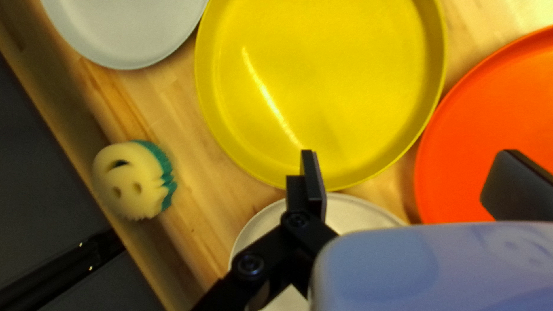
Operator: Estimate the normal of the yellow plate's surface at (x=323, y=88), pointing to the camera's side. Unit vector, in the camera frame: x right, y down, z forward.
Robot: [-0.28, 0.20, -0.94]
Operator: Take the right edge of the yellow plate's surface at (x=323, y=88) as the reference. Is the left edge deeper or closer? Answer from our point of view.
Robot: Deeper.
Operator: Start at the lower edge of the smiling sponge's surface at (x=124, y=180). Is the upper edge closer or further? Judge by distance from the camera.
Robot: Closer.
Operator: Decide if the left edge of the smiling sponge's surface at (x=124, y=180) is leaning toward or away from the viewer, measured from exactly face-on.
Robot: Away from the viewer.
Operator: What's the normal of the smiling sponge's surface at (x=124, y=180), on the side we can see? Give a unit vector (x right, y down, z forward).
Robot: [-0.27, 0.22, -0.94]
